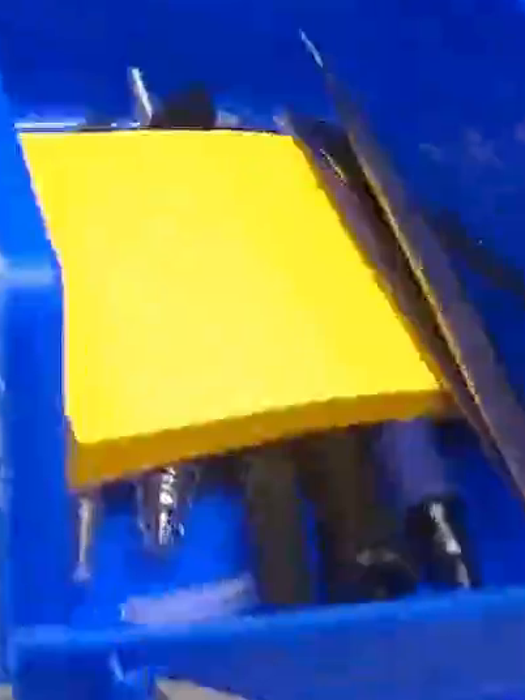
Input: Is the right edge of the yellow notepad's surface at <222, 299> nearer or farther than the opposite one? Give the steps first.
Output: Normal (right, down, forward): (0.22, -0.73, -0.65)
Result: farther
